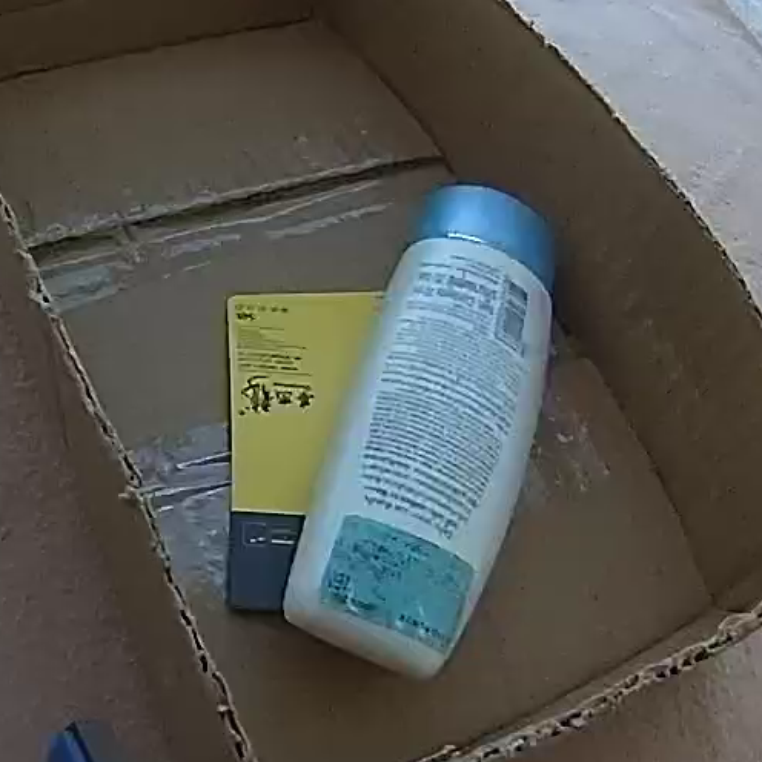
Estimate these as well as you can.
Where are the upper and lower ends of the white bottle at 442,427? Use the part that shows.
497,190 and 362,657
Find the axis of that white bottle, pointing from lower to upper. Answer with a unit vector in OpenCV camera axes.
(0.27, -0.72, 0.64)
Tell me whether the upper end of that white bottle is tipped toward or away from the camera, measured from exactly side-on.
Away from the camera.
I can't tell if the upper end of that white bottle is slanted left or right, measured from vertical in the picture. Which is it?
Right.
